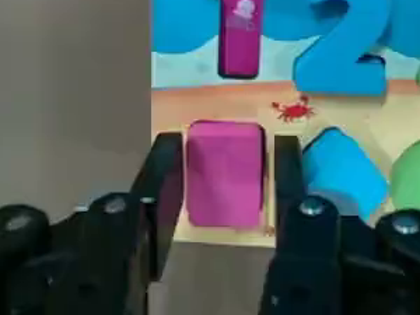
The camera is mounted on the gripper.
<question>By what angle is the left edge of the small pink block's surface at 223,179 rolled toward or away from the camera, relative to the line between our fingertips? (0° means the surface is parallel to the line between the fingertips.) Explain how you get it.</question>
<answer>Normal (right, down, forward): x=-0.10, y=0.46, z=-0.88
Line between the fingertips: x=0.99, y=0.02, z=-0.11
Result: 0°</answer>
